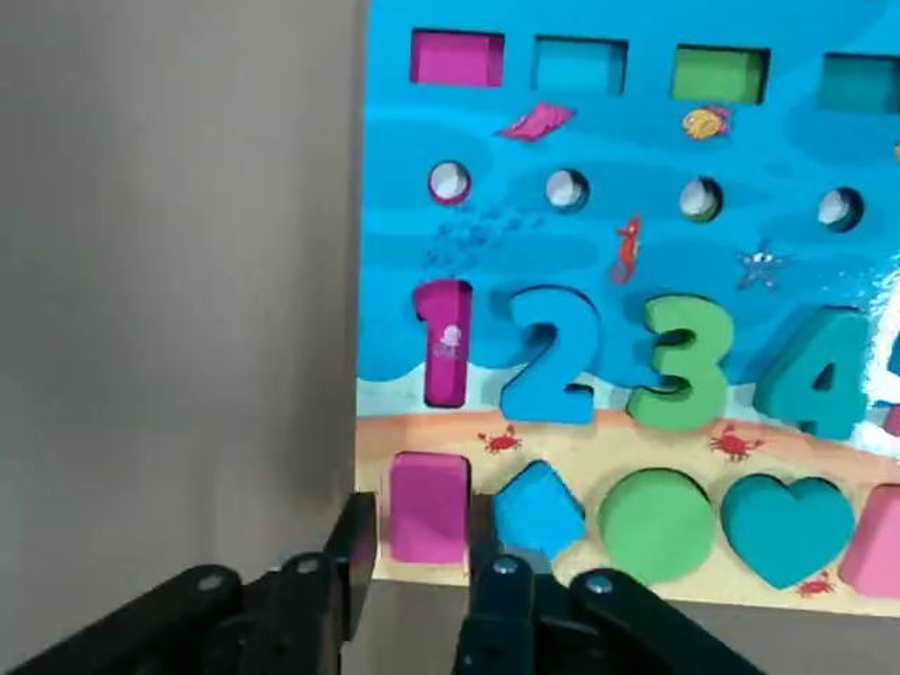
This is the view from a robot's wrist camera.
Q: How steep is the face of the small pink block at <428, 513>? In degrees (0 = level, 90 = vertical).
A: 2 deg
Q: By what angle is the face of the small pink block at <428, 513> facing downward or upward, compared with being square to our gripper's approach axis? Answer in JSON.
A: {"direction": "down", "degrees": 2}
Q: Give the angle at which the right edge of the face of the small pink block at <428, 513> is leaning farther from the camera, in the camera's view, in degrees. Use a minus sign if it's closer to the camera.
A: -4
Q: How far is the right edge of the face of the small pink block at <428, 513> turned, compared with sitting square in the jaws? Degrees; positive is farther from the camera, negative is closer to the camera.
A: -1
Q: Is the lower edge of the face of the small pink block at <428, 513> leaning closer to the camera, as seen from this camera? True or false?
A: false
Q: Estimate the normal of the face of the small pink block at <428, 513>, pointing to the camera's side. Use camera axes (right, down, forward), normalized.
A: [-0.03, 0.14, -0.99]
